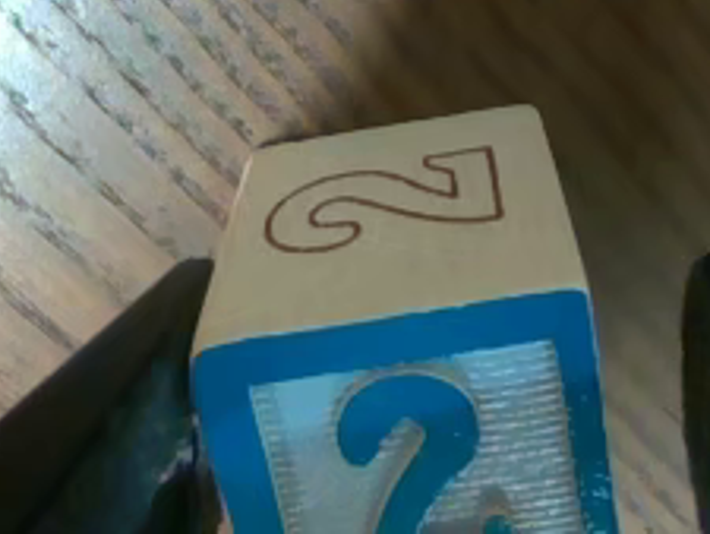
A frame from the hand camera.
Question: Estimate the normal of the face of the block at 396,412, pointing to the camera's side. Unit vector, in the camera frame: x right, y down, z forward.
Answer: [-0.05, 0.50, -0.87]

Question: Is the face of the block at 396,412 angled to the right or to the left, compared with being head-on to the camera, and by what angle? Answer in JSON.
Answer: {"direction": "left", "degrees": 1}

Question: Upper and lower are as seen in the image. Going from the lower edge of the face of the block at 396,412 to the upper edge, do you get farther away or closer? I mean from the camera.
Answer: closer

